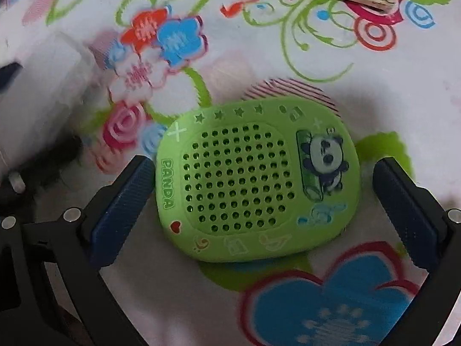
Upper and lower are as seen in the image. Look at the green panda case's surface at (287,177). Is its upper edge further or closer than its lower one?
Further
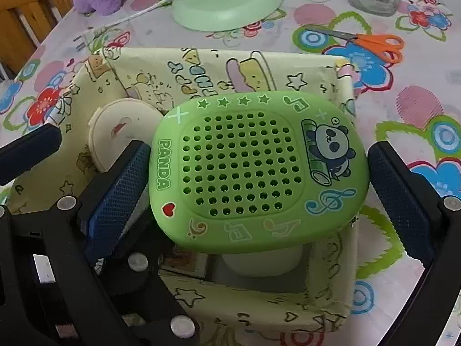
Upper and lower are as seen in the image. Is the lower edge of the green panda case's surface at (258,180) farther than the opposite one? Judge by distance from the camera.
Nope
